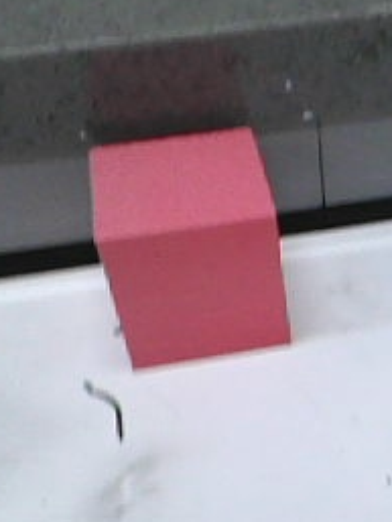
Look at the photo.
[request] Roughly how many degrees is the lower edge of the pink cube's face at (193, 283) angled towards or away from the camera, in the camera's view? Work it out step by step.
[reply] Normal (right, down, forward): x=0.10, y=0.63, z=-0.77
Result: away by 40 deg
